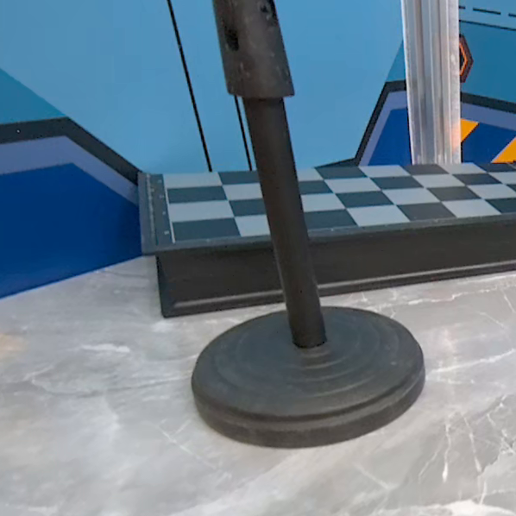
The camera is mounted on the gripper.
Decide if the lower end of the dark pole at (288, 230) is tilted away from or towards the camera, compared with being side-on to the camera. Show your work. Ends: lower (312, 347); upper (260, 97)
Axis, upper to lower (right, down, forward): [0.16, 0.94, 0.31]
Result: Away.
